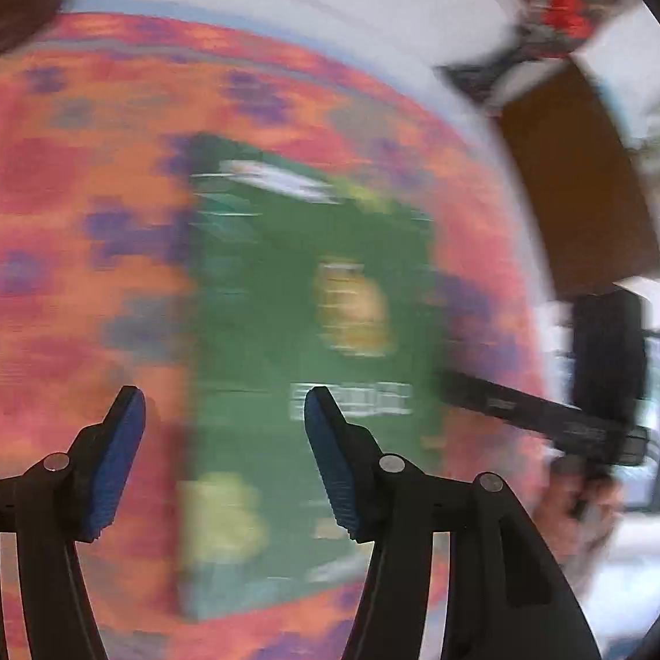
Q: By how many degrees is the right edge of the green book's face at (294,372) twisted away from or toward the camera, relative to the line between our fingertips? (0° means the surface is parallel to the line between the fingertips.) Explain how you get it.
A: Normal (right, down, forward): [0.64, -0.15, -0.76]
Line between the fingertips: [0.95, -0.01, 0.31]
Result: 22° away from the camera
